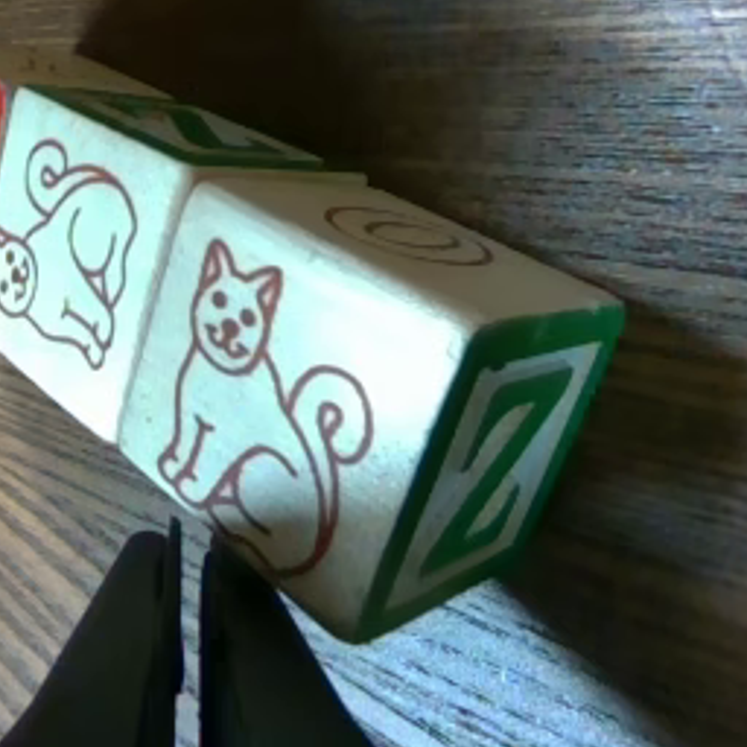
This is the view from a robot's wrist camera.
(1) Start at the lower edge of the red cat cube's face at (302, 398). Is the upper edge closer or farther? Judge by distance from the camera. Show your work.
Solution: Normal (right, down, forward): (-0.54, 0.13, -0.83)
Result: Closer.
